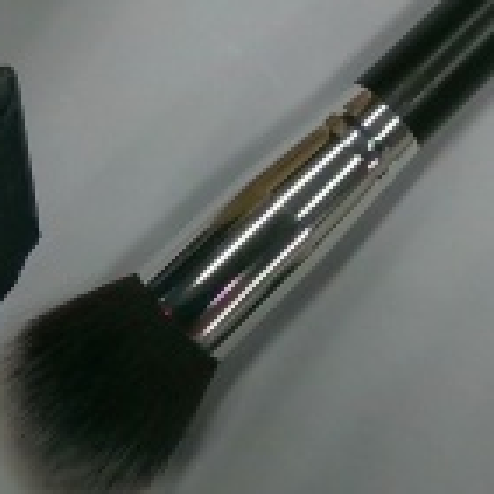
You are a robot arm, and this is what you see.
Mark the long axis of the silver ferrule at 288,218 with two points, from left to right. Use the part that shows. 177,324 and 395,114
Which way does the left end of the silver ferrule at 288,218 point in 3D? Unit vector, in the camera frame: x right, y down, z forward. [-0.72, 0.69, -0.02]
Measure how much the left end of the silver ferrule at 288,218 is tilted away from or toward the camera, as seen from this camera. 5° toward
